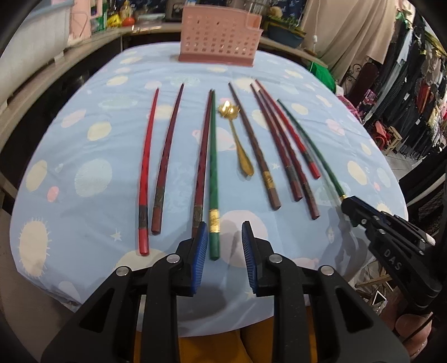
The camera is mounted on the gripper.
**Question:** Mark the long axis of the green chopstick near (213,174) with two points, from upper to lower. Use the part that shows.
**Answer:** (213,89) and (215,260)

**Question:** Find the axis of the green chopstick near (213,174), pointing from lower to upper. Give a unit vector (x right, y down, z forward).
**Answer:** [-0.04, -0.84, 0.53]

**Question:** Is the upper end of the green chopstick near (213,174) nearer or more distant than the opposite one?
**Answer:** more distant

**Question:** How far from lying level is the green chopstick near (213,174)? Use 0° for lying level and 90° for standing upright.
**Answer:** 0 degrees

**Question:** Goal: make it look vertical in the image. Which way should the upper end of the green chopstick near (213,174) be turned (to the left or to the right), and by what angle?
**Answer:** turn it 1 degree to the right

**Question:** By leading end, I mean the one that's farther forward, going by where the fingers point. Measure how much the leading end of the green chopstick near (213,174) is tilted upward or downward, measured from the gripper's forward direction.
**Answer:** 42 degrees upward

